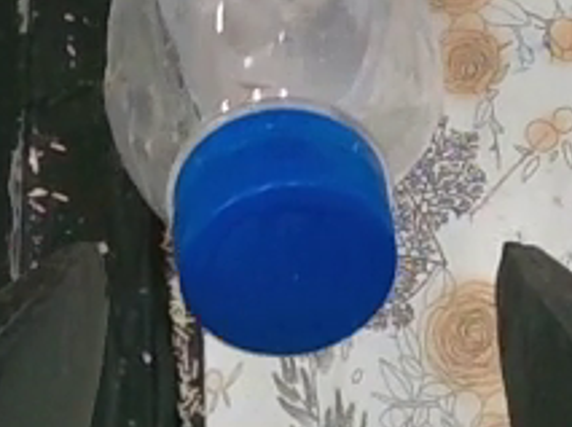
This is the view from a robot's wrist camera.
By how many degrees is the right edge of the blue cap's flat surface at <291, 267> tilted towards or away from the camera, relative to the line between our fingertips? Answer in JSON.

{"direction": "away", "degrees": 6}

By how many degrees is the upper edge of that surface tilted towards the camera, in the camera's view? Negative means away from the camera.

31

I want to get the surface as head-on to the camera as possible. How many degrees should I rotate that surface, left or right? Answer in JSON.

{"turn": "left", "degrees": 5}

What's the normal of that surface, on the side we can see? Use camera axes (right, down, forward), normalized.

[0.07, 0.46, -0.88]

